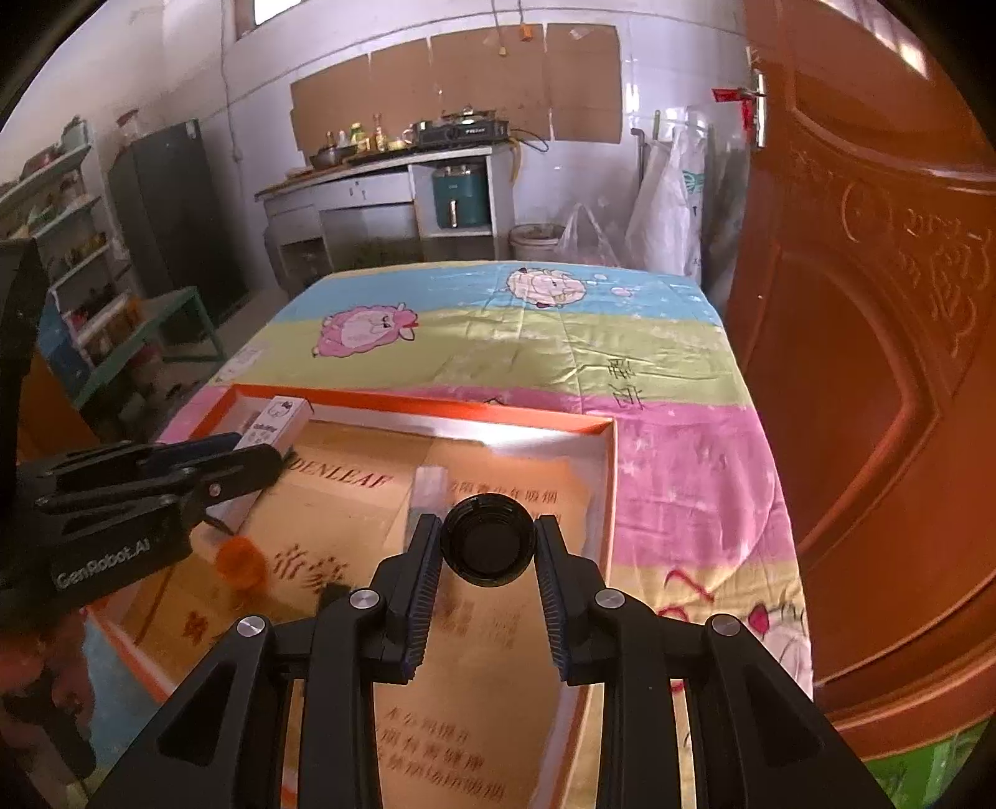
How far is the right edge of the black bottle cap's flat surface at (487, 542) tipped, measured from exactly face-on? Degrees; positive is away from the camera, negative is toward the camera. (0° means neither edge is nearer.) -6
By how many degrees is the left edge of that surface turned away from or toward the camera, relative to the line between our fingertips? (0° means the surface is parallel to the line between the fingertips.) away by 5 deg
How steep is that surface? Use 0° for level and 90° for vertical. 25 deg
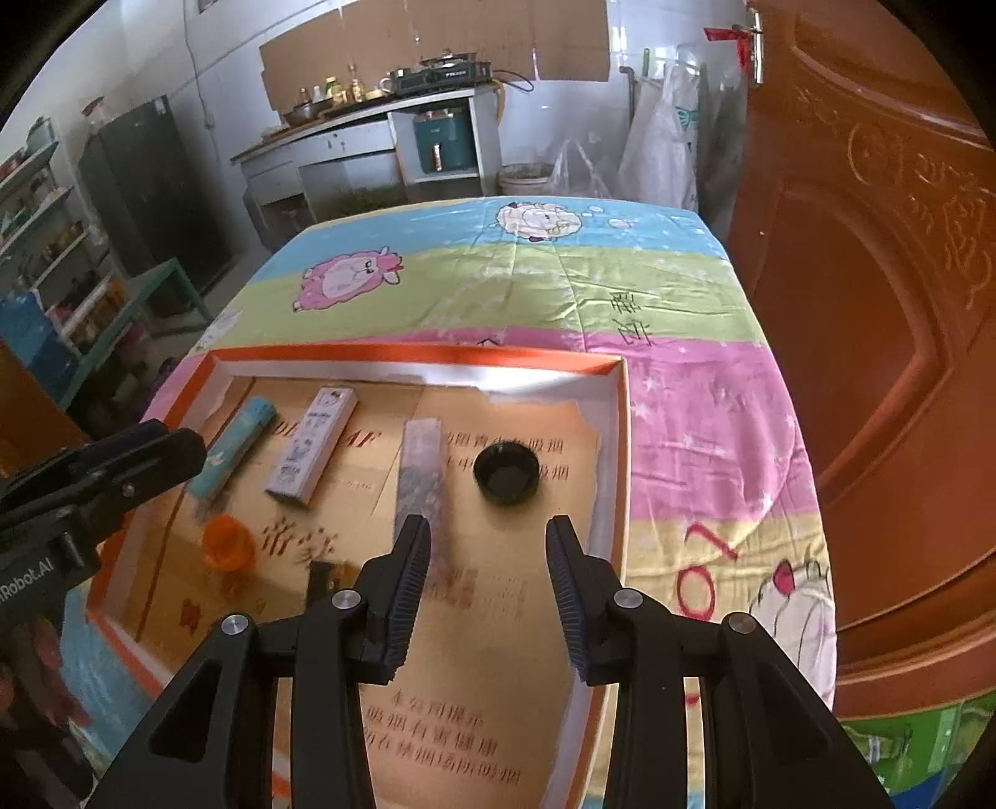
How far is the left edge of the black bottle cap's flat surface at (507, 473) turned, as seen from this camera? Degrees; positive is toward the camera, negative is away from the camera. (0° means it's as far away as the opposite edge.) -9
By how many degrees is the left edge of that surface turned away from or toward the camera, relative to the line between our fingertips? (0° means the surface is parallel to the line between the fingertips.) away by 11 deg
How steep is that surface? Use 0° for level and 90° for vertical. 6 deg
